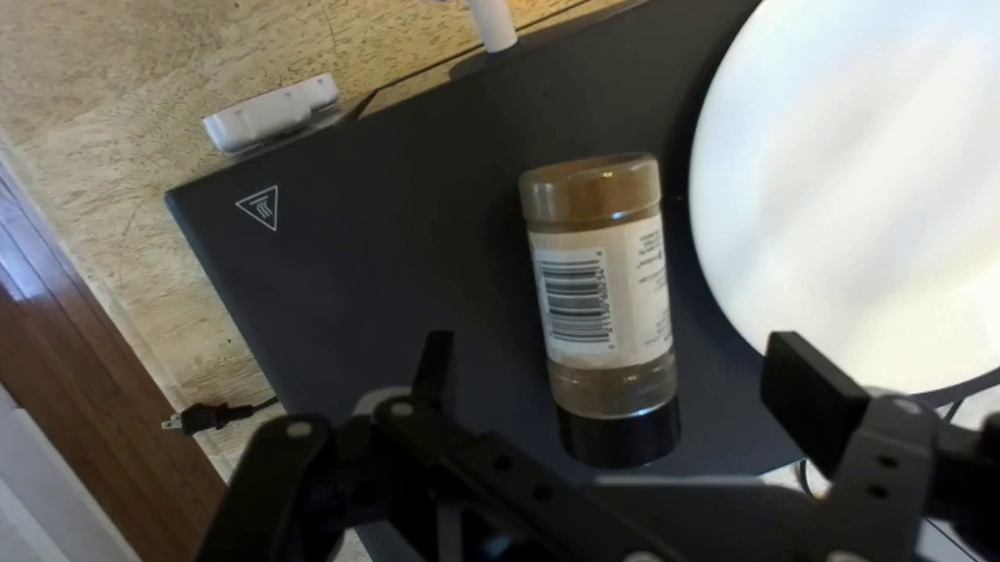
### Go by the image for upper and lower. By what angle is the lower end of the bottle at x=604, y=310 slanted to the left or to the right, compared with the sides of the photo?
To the right by 8 degrees.

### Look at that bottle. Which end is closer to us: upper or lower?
The upper end.

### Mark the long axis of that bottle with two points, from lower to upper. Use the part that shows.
x=626, y=467 and x=582, y=159

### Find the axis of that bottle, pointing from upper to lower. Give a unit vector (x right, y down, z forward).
x=0.18, y=0.95, z=0.26

